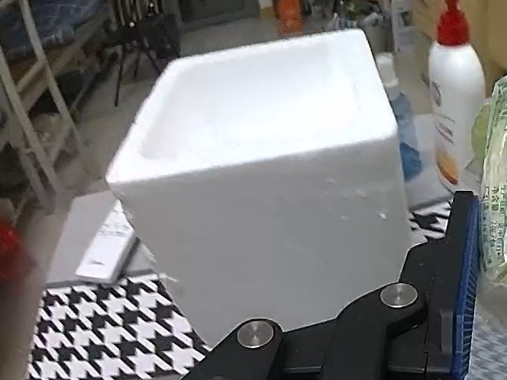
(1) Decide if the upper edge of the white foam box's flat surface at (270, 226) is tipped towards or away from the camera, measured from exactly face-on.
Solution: Towards
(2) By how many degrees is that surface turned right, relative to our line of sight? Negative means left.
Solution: -2
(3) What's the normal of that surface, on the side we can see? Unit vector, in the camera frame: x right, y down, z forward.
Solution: (-0.07, 0.60, -0.80)
